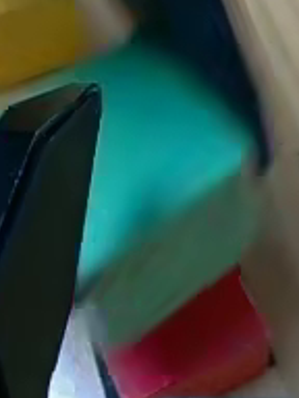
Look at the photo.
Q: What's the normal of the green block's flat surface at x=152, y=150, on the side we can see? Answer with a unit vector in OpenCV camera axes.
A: [-0.04, -0.48, -0.88]
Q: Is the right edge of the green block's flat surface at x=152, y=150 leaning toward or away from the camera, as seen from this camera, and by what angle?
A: Toward by 3°
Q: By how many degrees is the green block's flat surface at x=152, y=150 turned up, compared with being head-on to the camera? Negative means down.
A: 32
